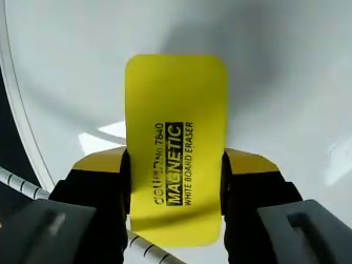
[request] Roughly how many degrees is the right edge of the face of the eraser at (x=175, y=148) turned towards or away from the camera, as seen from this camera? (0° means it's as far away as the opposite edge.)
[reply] away from the camera by 1 deg
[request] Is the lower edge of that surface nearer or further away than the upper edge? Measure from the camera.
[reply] further away
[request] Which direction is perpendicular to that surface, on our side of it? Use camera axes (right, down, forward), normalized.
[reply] (0.01, 0.20, -0.98)
